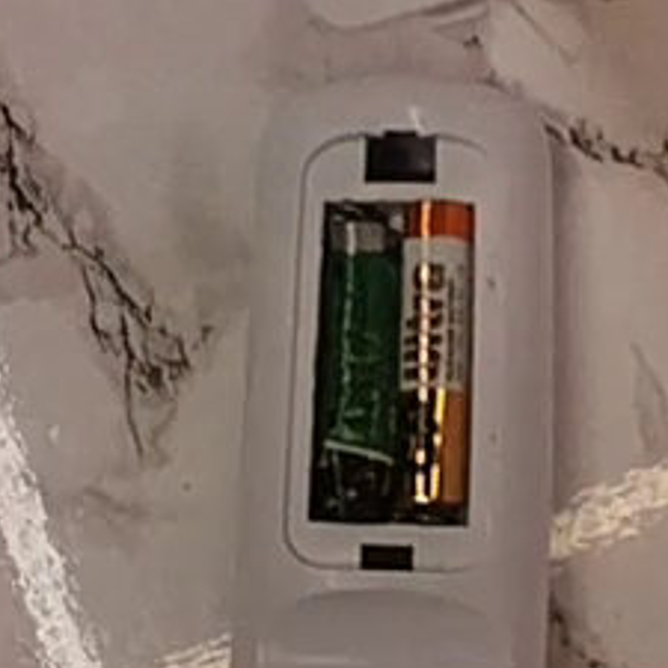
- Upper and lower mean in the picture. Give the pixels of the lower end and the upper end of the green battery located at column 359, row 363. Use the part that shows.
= column 351, row 520 and column 367, row 206
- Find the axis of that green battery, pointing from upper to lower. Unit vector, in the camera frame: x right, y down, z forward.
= [-0.05, 0.98, -0.20]
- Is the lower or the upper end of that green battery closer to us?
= The lower end.
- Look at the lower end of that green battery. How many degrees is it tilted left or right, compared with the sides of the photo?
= Left by 3°.
